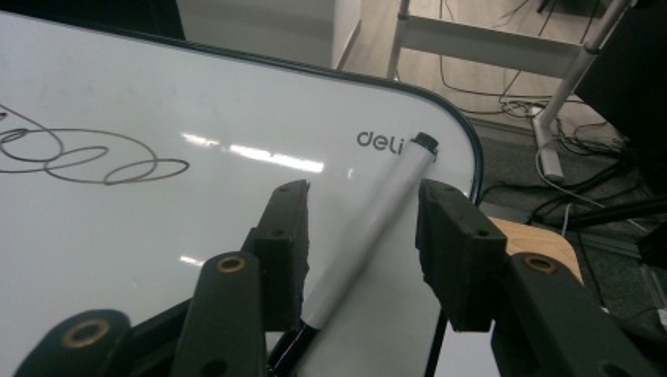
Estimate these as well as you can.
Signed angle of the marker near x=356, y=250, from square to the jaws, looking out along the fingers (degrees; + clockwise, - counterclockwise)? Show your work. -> Ends: upper x=428, y=135; lower x=276, y=376
Axis, lower to upper (right, down, forward): x=0.54, y=-0.84, z=0.07
Fingers: x=-0.01, y=-0.31, z=0.95
Result: 34
